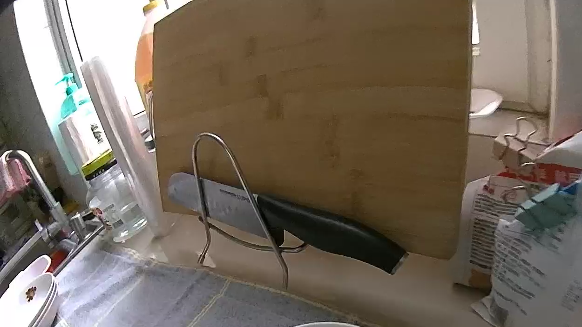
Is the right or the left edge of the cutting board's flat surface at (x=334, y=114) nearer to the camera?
Right.
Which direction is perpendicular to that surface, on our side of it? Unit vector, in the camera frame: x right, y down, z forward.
x=-0.64, y=0.10, z=-0.76
